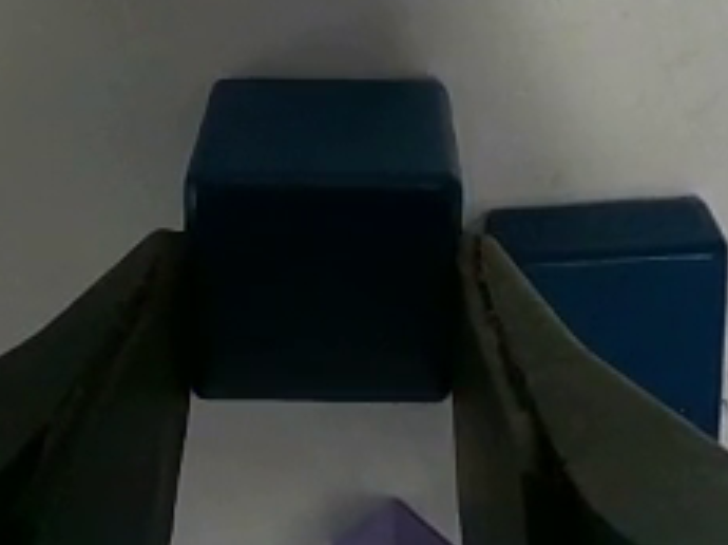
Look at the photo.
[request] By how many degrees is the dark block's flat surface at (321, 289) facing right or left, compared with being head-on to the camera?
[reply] 0 degrees.
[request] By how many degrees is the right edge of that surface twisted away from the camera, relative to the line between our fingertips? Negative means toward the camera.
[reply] 3
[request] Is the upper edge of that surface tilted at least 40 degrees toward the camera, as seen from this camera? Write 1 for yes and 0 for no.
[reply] 0
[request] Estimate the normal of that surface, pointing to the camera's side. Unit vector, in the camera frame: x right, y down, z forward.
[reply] (0.03, 0.45, -0.89)
